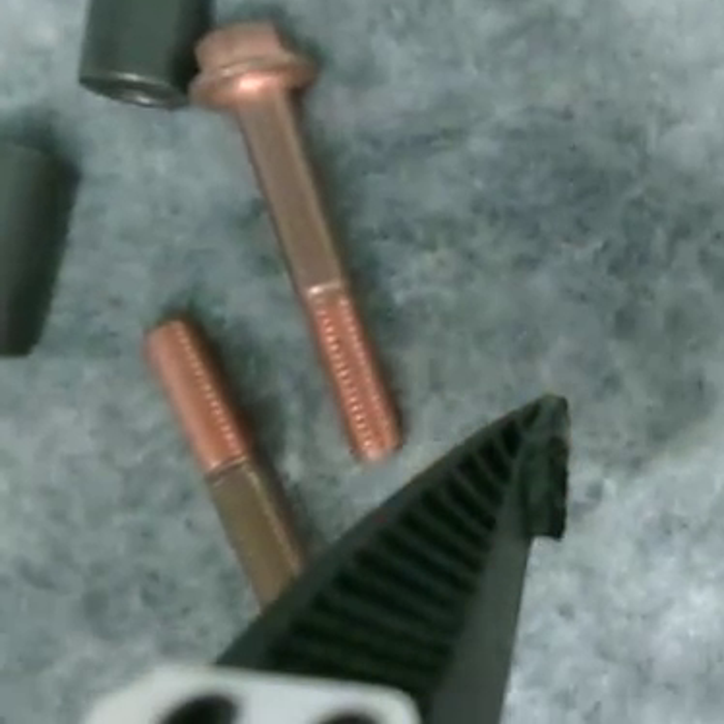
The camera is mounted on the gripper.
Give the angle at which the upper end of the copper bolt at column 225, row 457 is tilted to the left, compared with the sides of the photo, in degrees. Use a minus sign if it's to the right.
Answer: 24
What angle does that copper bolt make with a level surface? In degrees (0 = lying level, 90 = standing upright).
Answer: 1°
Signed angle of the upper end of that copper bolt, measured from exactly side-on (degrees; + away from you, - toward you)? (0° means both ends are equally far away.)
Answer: 5
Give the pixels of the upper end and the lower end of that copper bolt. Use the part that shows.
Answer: column 166, row 322 and column 285, row 592
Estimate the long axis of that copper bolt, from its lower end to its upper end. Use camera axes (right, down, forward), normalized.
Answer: x=-0.41, y=-0.91, z=0.11
